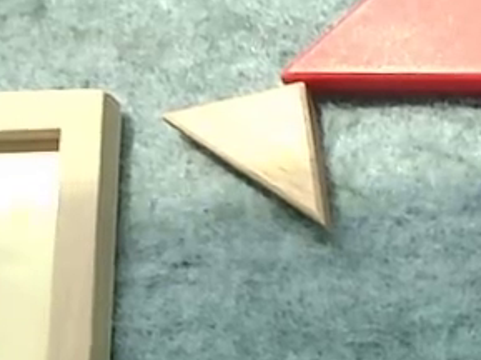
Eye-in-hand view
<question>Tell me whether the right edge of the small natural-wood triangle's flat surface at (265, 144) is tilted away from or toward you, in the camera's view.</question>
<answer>toward me</answer>
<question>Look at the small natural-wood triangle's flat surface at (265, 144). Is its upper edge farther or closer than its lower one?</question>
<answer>farther</answer>
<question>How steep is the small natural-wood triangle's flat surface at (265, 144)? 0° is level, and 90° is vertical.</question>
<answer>2 degrees</answer>
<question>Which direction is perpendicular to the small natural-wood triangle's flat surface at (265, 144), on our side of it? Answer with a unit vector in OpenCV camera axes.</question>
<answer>x=-0.37, y=-0.32, z=-0.87</answer>
